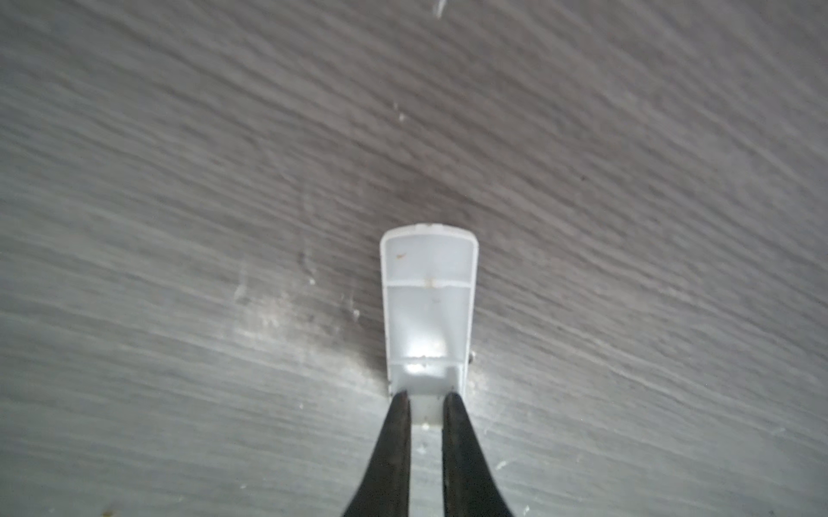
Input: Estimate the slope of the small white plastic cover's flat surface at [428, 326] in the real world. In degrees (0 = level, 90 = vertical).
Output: 5°
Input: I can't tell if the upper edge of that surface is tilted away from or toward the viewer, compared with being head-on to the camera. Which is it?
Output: Toward
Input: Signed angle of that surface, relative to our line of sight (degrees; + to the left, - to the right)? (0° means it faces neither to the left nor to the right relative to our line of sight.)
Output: -3
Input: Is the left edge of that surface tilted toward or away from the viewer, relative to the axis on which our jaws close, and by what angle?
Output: 1° toward
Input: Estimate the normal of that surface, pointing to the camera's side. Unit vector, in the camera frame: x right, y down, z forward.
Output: x=0.00, y=0.37, z=-0.93
